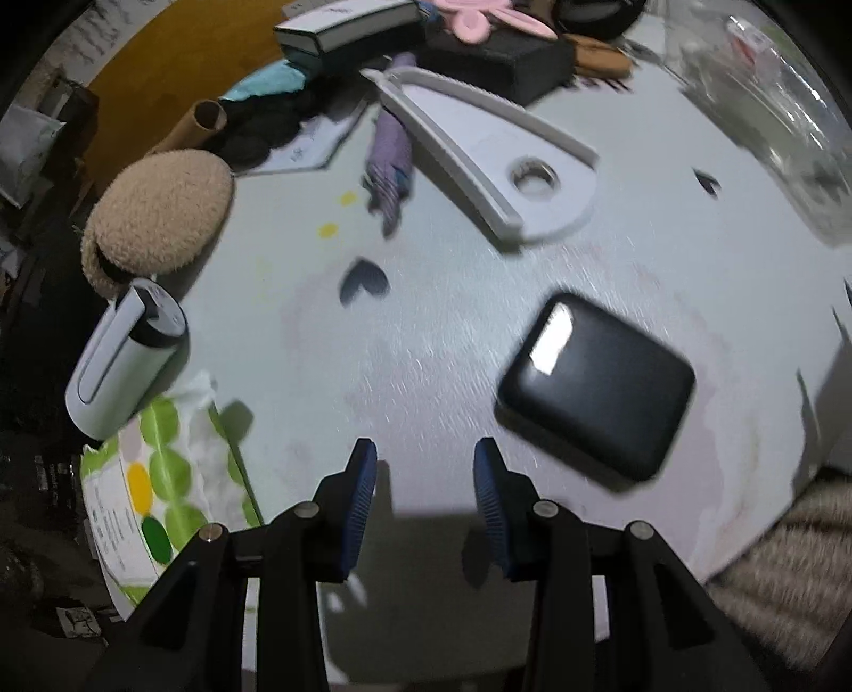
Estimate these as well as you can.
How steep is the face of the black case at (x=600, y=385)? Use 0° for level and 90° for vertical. 1°
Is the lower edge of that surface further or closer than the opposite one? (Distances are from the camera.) closer
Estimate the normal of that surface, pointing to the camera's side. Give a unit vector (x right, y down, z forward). [-0.23, -0.29, -0.93]
